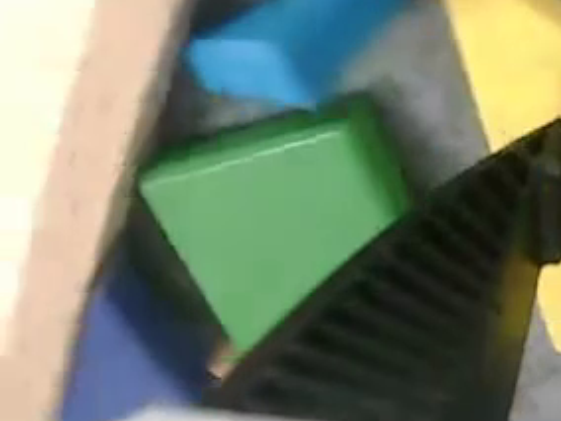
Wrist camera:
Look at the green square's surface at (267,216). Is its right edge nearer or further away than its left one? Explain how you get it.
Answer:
Normal (right, down, forward): [-0.27, 0.60, -0.75]
Result: nearer
